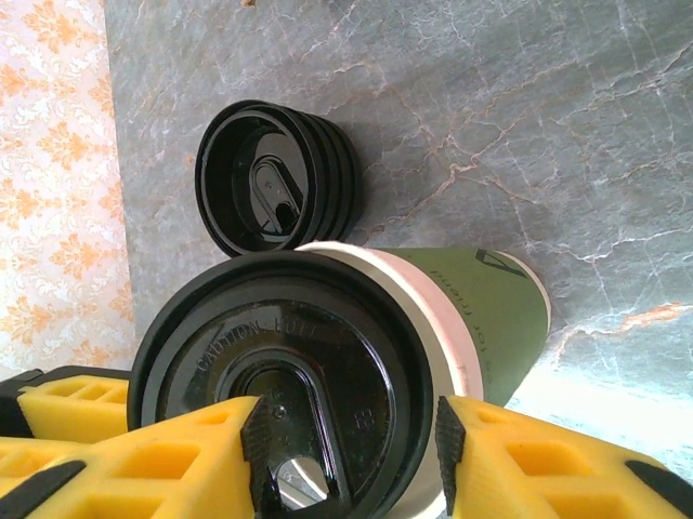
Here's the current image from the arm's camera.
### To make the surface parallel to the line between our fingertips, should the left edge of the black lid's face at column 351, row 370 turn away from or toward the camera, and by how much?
turn it toward the camera by 8°

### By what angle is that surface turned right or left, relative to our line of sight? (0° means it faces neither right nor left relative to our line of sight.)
left by 8°

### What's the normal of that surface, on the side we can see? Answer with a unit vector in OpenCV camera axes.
[-0.15, -0.02, -0.99]

